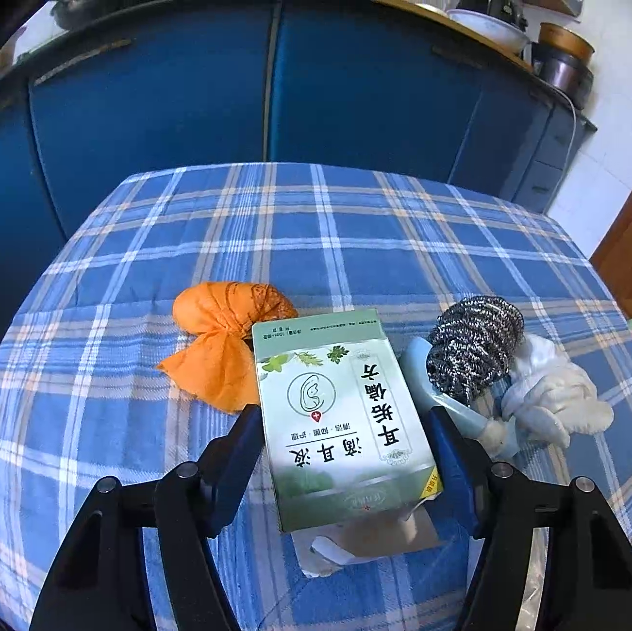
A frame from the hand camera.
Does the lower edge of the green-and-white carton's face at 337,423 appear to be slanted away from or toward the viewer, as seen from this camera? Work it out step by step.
Normal (right, down, forward): x=0.01, y=-0.65, z=-0.76
Result: toward
